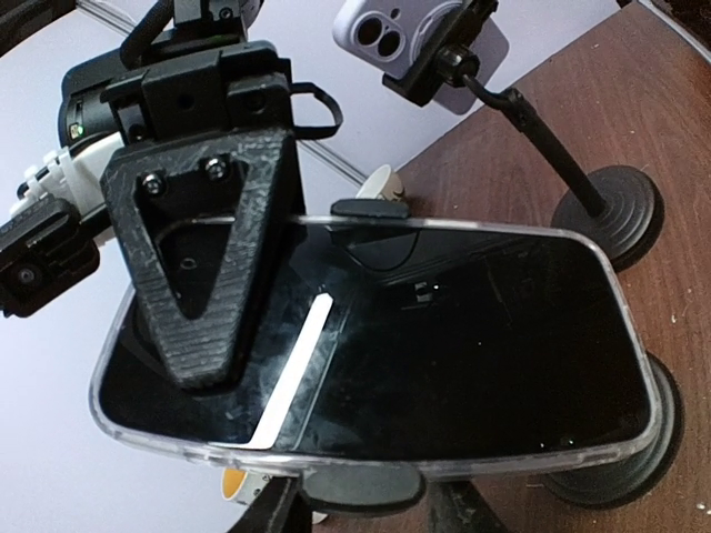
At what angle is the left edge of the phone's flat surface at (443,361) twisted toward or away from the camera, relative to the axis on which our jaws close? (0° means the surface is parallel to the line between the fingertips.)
2° toward
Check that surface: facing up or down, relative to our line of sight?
up
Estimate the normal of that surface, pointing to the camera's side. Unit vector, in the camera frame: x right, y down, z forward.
[0.00, -0.64, -0.77]
